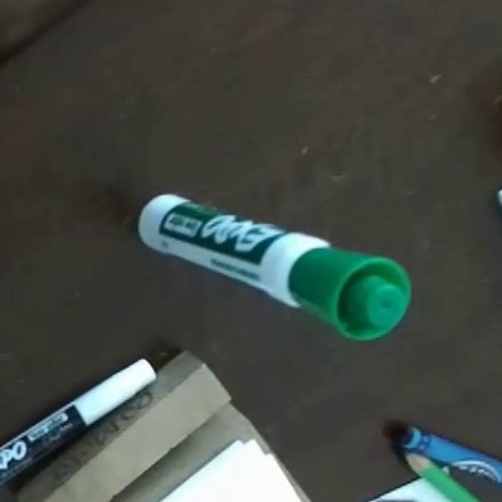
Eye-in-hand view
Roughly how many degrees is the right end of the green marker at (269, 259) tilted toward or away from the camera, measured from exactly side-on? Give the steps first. Ends: right (406, 312); left (142, 209)
Axis, left to right (right, down, forward): x=0.49, y=0.21, z=-0.85
Result: toward by 59°
